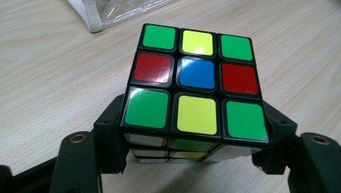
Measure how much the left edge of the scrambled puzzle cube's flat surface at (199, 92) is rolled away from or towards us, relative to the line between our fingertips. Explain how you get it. Normal (right, down, forward): x=0.05, y=-0.49, z=-0.87
Line between the fingertips: x=1.00, y=0.00, z=0.00
Result: 3° towards
